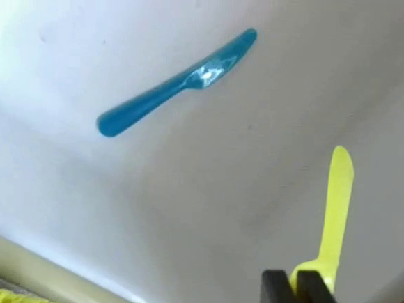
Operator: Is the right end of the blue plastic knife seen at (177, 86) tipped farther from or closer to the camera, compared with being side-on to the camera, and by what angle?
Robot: 1° farther from the camera
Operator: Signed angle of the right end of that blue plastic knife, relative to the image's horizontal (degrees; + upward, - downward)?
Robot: 29
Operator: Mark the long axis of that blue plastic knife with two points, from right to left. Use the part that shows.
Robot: (260, 40) and (98, 130)
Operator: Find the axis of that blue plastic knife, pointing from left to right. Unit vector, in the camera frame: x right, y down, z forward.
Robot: (0.89, -0.47, 0.01)
